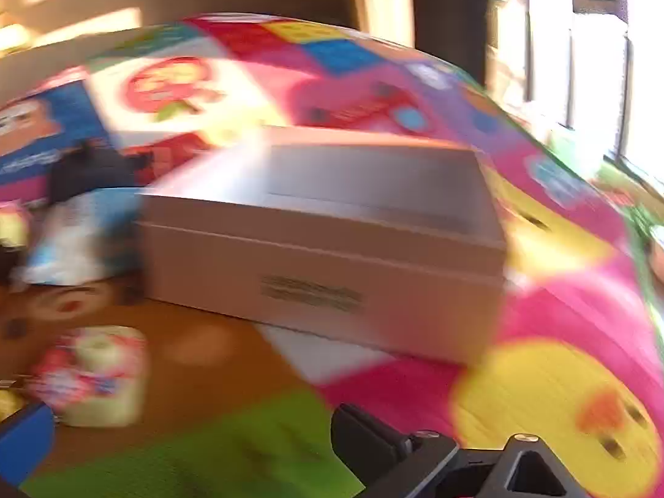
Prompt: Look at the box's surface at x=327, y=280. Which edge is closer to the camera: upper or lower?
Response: Upper.

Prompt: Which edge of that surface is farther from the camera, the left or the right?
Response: Left.

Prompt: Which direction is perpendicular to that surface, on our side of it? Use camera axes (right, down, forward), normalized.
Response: (-0.24, 0.36, -0.90)

